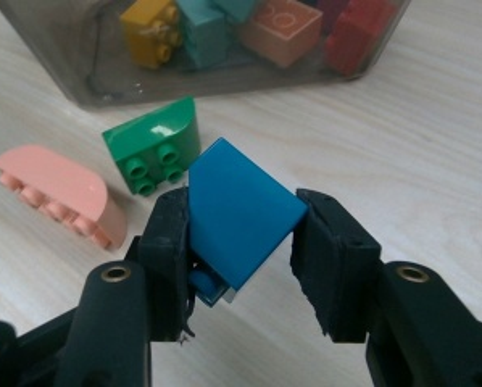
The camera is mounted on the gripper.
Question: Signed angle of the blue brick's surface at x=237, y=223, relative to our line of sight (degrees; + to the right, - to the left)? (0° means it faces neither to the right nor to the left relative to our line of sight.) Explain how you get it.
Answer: Normal (right, down, forward): x=-0.07, y=-0.32, z=-0.95
Result: -4

